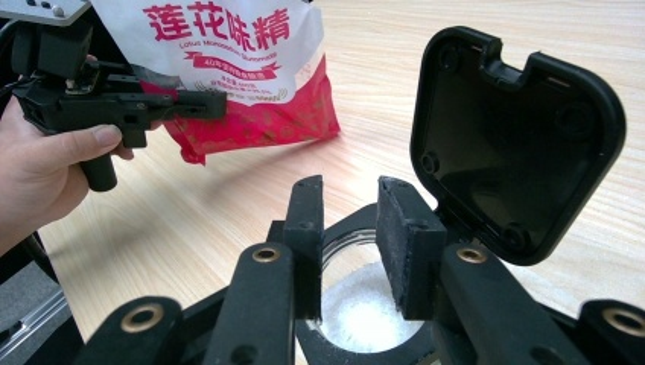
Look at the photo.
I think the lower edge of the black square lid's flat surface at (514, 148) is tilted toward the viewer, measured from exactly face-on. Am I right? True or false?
False.
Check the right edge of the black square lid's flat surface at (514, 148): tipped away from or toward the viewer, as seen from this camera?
Toward.
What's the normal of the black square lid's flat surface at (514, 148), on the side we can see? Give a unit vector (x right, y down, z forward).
[-0.91, 0.33, -0.26]
